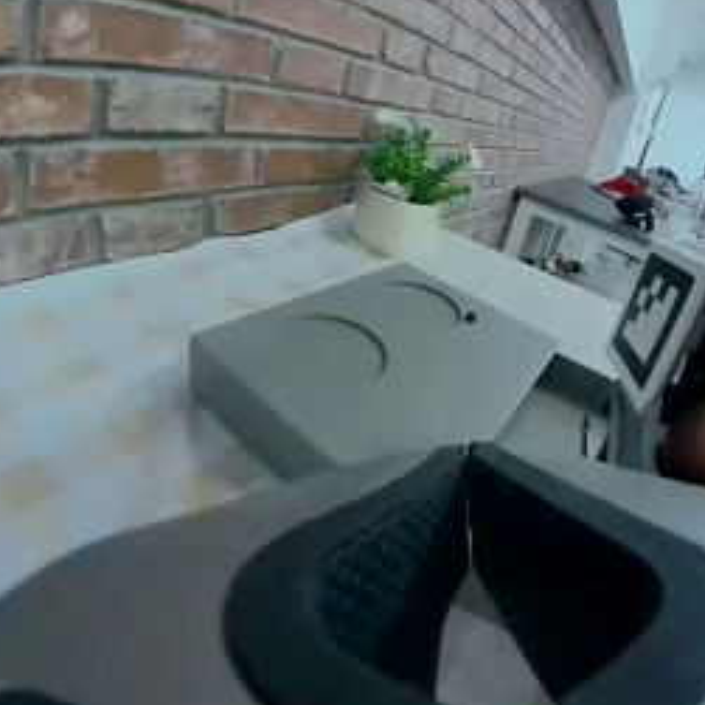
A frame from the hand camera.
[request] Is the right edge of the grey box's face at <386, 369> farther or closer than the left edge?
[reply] Farther.
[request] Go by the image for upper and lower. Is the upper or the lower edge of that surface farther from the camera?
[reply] Upper.
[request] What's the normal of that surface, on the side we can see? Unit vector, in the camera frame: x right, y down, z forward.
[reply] x=0.16, y=-0.78, z=-0.61
